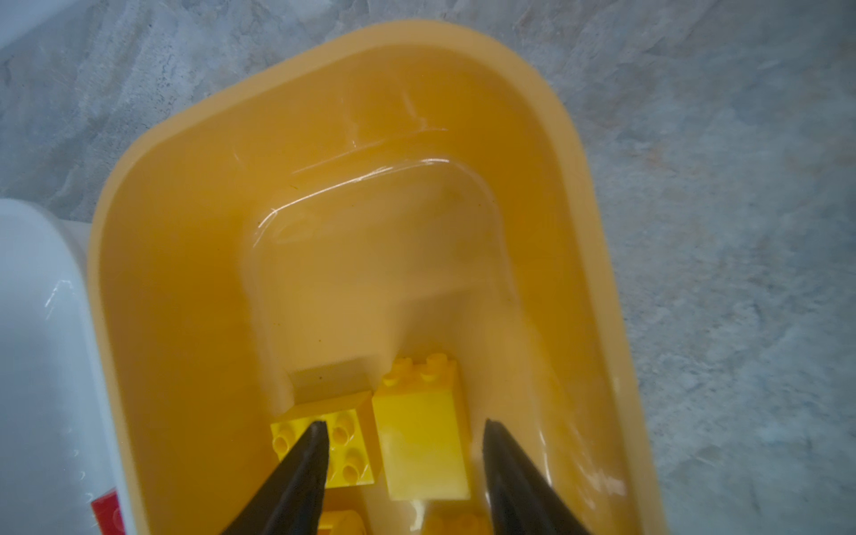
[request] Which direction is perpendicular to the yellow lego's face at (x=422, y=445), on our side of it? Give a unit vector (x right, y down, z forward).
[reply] (-0.16, 0.05, -0.99)
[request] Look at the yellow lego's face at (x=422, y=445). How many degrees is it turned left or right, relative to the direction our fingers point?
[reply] left by 15°
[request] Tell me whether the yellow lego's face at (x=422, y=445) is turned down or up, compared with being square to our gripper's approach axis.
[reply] up
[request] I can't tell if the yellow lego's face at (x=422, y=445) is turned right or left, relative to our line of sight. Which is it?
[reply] left
